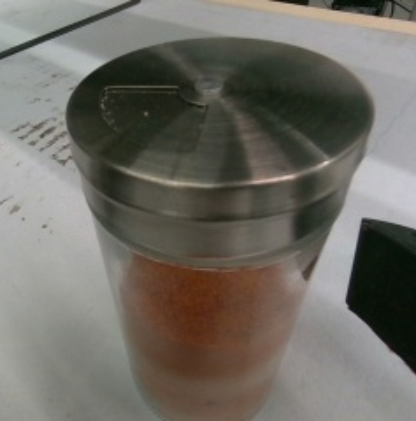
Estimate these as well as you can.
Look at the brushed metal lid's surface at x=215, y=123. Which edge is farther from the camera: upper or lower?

The upper edge.

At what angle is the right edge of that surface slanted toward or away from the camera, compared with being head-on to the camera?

Away from the camera by 1 degree.

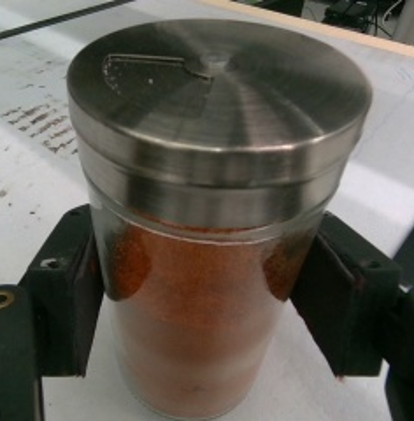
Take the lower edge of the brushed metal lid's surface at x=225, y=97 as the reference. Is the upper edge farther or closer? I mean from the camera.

Farther.

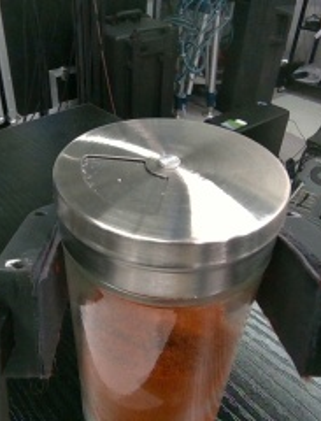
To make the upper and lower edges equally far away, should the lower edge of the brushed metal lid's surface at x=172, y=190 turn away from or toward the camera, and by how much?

Turn it away from the camera by 54 degrees.

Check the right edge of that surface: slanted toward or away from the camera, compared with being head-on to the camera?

Away from the camera.

